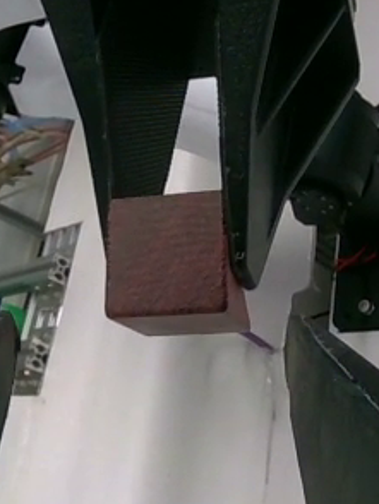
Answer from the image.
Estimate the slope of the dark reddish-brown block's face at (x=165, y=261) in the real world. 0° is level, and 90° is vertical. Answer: 29°
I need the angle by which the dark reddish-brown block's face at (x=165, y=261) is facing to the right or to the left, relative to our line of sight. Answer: 21° to the left
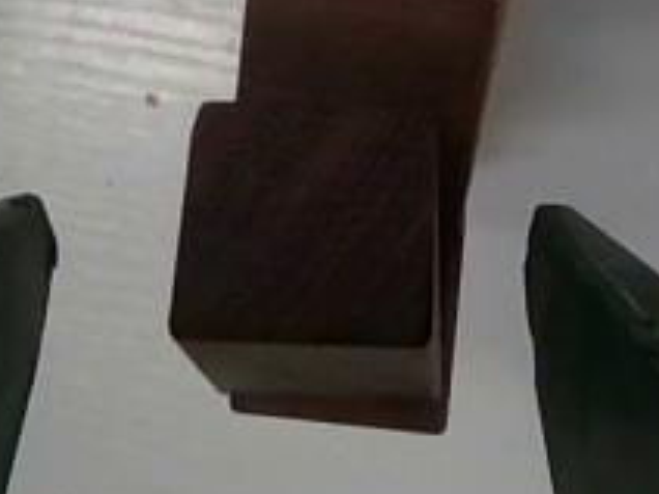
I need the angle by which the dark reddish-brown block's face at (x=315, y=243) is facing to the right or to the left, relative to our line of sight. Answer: 5° to the left
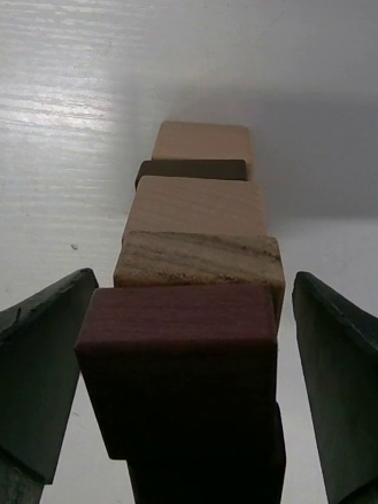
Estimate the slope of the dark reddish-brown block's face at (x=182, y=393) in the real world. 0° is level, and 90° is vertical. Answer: 2°
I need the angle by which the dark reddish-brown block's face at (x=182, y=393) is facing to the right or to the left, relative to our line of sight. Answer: 5° to the left
